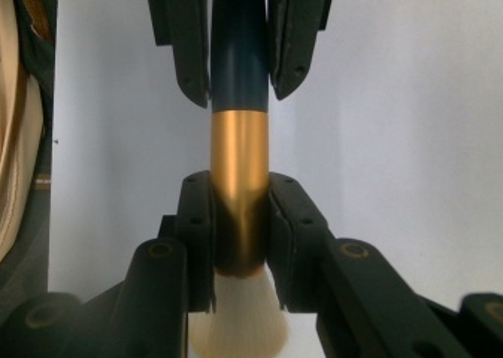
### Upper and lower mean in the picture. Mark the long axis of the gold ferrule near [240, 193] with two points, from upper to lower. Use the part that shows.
[238, 111] and [241, 276]

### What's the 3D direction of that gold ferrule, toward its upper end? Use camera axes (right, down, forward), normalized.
[-0.01, -1.00, -0.01]

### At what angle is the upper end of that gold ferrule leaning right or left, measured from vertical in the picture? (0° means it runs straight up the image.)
1 degree left

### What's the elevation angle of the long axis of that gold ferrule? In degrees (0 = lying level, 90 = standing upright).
0 degrees

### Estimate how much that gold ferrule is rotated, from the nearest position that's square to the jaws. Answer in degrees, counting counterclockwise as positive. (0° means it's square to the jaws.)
1

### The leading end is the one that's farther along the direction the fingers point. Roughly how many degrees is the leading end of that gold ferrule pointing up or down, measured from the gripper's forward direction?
72 degrees up

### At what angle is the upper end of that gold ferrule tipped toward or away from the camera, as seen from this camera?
3 degrees toward

